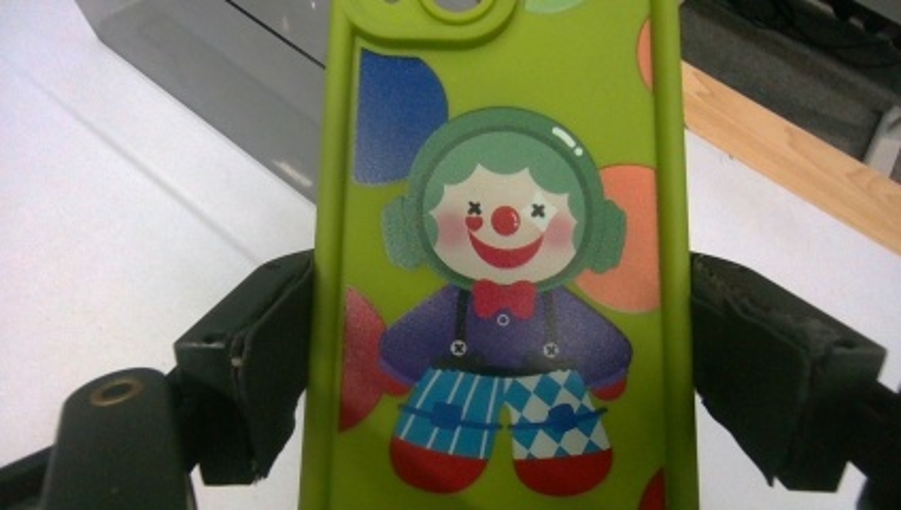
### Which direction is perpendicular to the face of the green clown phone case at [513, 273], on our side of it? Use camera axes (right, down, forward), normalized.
x=-0.06, y=-0.11, z=-0.99

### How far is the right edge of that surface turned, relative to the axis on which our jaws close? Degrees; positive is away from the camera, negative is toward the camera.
-4

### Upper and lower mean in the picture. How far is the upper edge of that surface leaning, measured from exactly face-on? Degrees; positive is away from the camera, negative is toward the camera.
4

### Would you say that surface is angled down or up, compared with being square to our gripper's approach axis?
Up

